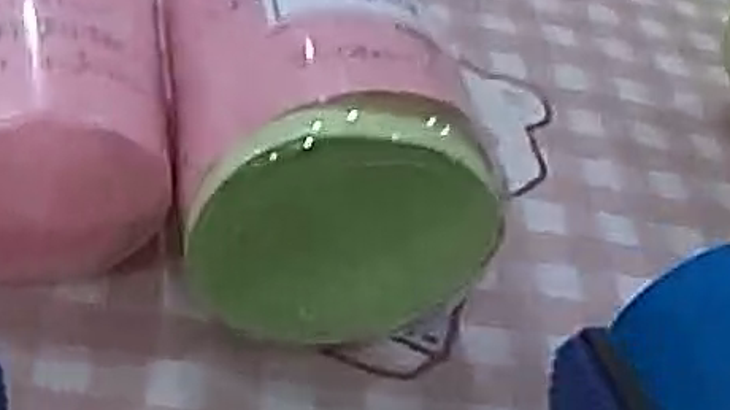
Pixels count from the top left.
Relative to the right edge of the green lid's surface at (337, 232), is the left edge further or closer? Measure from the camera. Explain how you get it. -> Normal (right, down, forward): (0.18, 0.68, -0.71)
Result: Closer
